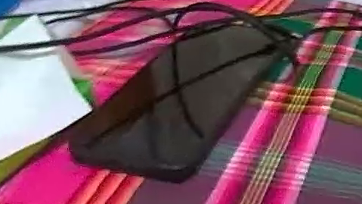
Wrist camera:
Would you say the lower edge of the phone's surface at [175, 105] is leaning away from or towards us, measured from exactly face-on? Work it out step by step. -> Normal (right, down, forward): [-0.03, -0.85, -0.52]
Result: towards us
